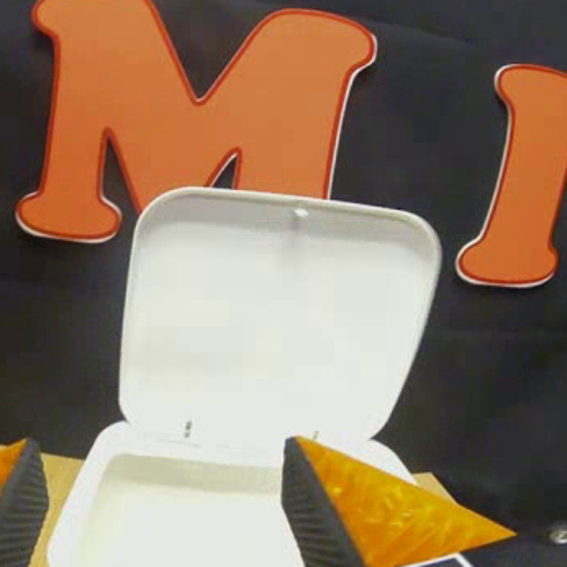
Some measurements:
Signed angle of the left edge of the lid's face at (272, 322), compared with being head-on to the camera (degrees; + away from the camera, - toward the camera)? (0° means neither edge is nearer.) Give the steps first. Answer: Normal (right, down, forward): (0.09, 0.27, -0.96)
Result: -4
